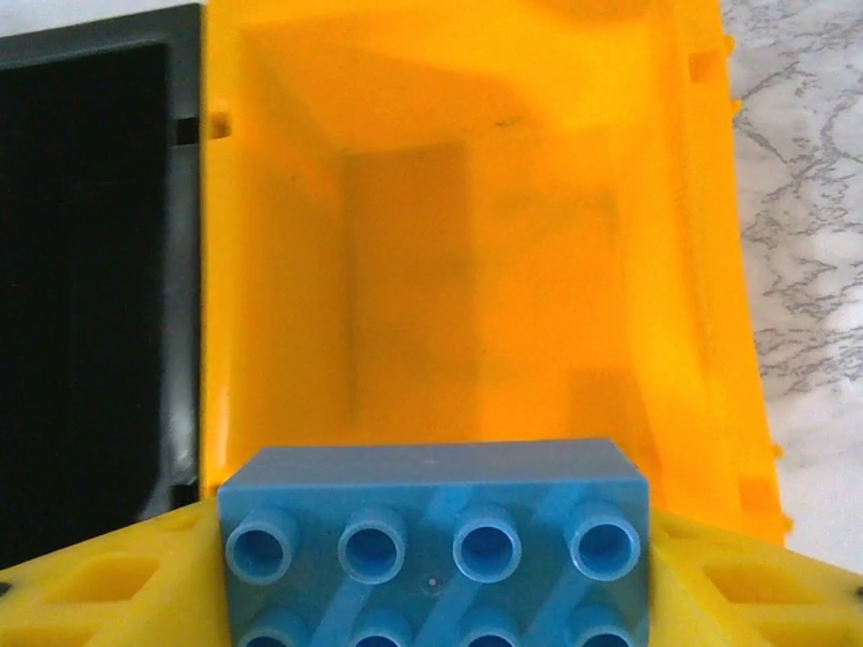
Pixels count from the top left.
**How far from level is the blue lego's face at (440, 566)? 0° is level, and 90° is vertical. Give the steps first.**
Normal (right, down, forward): (-0.06, 0.07, -1.00)
Up: (-0.13, -0.09, -0.99)
Result: 10°.

